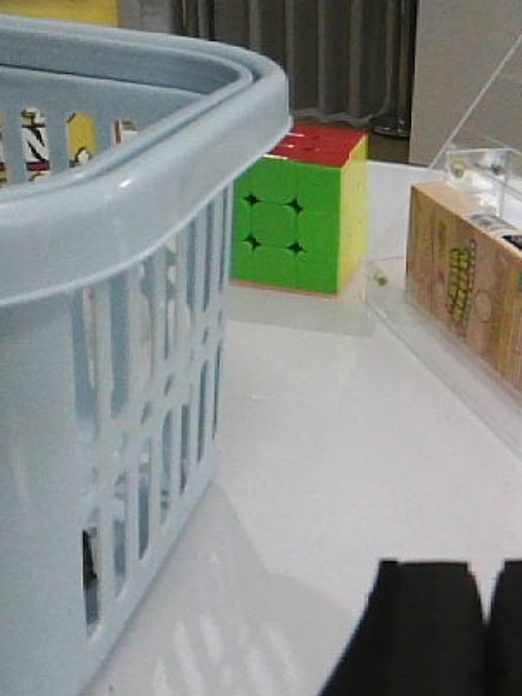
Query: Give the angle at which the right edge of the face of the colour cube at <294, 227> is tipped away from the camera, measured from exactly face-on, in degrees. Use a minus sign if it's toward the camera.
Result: -15
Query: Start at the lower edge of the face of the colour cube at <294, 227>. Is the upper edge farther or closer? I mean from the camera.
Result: closer
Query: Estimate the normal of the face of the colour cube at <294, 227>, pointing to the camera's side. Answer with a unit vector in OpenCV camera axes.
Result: [-0.28, 0.46, -0.84]
